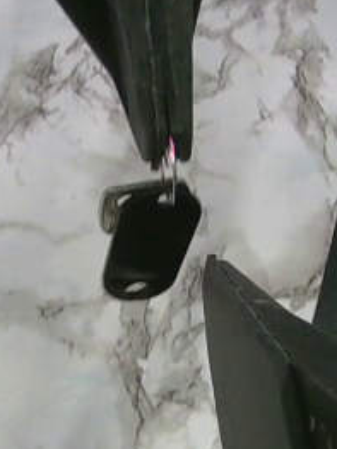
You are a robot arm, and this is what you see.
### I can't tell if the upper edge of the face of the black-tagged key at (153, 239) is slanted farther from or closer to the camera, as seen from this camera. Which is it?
Closer

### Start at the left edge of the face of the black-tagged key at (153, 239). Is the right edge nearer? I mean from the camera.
No

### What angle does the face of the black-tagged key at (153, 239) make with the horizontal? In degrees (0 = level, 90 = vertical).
78 degrees

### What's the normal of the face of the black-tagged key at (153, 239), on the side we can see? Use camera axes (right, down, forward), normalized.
(0.14, 0.67, -0.73)

